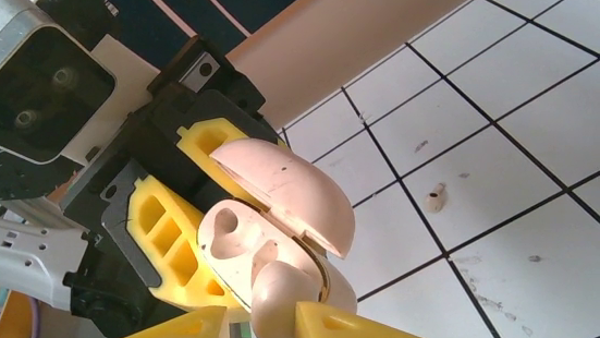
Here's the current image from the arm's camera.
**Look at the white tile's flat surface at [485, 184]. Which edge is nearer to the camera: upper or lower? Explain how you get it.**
Normal (right, down, forward): (-0.54, -0.60, -0.59)
Result: lower

